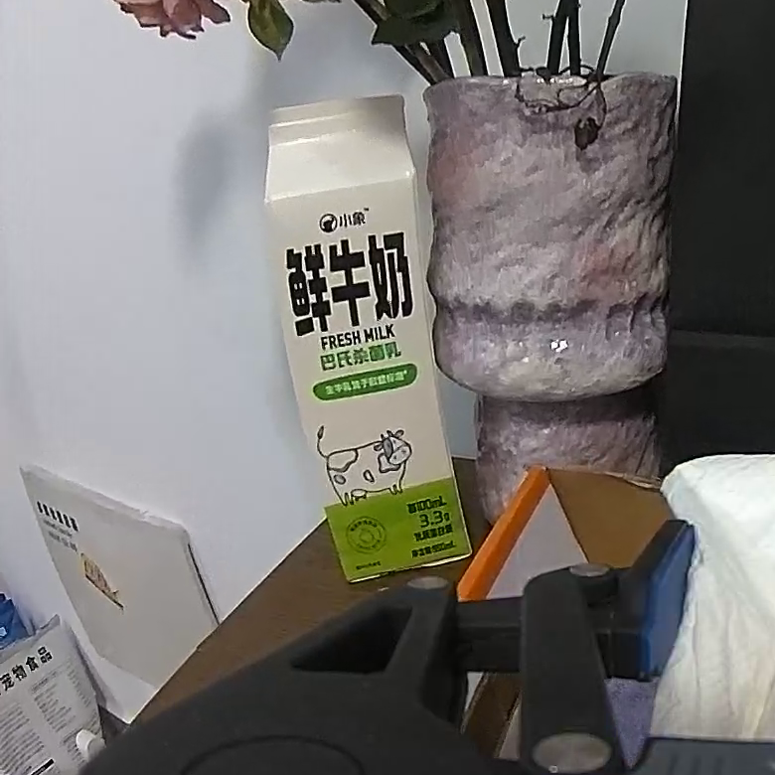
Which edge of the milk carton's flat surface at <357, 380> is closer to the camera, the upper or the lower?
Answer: upper
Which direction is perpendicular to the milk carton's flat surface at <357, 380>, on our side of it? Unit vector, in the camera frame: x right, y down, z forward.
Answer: (0.06, 0.33, -0.94)
